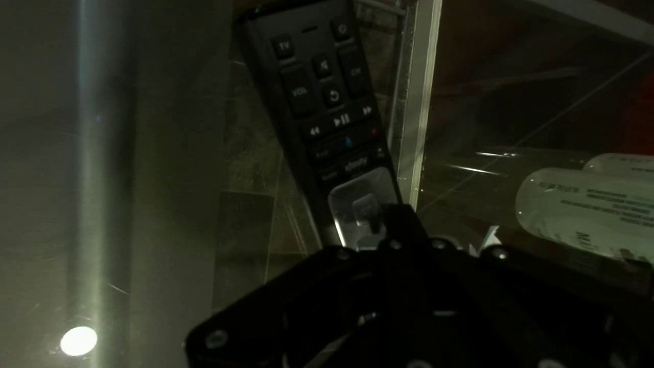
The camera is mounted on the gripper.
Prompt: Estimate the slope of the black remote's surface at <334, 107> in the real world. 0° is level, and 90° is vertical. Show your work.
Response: Normal (right, down, forward): x=0.35, y=0.15, z=-0.93
Up: x=0.40, y=0.17, z=-0.90
Result: 4°

